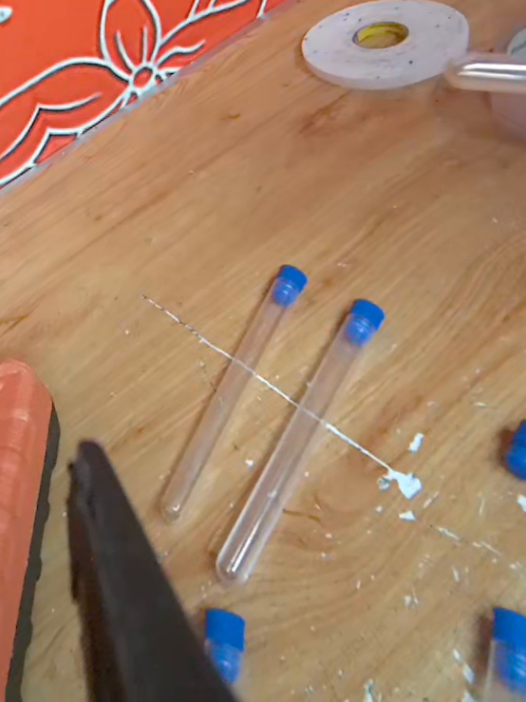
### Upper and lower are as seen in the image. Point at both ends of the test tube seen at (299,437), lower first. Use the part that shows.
(225,582) and (369,300)

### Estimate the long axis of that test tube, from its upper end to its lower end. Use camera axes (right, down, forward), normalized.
(-0.47, 0.73, -0.49)

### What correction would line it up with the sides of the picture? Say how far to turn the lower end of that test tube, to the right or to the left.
turn it right by 27°

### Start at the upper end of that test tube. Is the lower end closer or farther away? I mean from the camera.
closer

